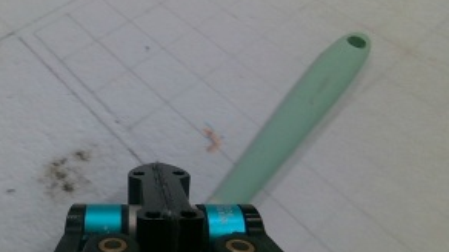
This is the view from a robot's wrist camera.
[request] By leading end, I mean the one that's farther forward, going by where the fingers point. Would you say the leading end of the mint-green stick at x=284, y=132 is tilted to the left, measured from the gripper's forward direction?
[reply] No
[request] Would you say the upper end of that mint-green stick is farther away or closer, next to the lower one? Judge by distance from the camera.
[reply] Farther away
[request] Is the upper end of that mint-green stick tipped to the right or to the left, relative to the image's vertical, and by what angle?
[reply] Right by 39°
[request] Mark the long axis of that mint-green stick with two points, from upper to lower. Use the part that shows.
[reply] x=363, y=34 and x=221, y=211
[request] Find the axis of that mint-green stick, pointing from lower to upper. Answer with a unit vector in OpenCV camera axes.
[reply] [0.54, -0.62, 0.58]
